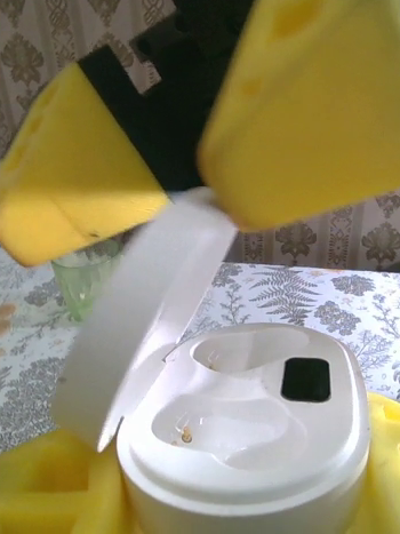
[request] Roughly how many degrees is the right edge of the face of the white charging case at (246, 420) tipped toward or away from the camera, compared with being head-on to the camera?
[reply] 3° toward
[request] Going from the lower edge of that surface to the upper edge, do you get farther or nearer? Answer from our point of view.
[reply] Farther
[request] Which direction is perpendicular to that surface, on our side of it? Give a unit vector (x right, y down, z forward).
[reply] x=-0.07, y=-0.94, z=-0.33
